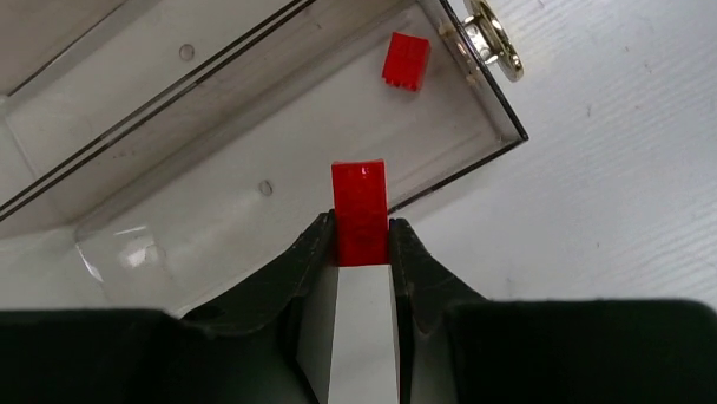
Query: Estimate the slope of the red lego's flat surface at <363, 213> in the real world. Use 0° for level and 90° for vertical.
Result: 11 deg
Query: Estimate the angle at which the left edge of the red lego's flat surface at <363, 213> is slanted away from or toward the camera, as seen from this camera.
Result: 3 deg away
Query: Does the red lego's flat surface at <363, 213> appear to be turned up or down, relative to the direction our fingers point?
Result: Up
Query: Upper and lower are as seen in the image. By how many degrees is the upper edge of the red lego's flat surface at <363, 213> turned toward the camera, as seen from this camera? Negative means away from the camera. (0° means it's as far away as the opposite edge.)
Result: 14
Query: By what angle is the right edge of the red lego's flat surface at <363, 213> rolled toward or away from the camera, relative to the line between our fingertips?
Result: 1 deg toward
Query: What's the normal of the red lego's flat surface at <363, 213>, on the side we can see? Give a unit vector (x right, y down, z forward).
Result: [-0.07, 0.21, -0.97]
